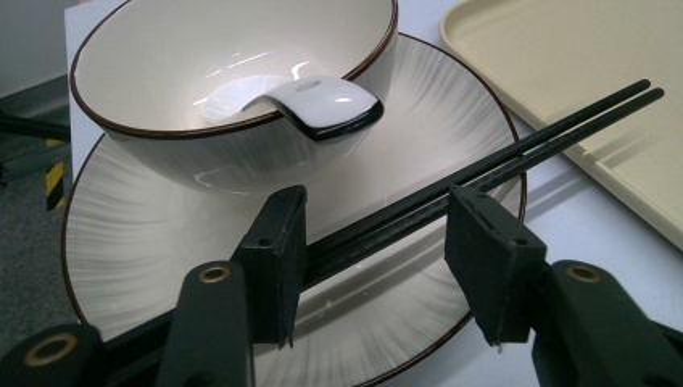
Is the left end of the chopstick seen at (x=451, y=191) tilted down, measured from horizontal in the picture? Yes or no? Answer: yes
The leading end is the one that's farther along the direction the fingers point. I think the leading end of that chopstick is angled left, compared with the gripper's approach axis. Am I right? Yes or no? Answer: no
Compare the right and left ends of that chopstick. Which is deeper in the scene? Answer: right
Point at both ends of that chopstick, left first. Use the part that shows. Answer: (x=297, y=272) and (x=656, y=82)
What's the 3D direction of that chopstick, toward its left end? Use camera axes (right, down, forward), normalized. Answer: [-0.85, 0.40, -0.33]
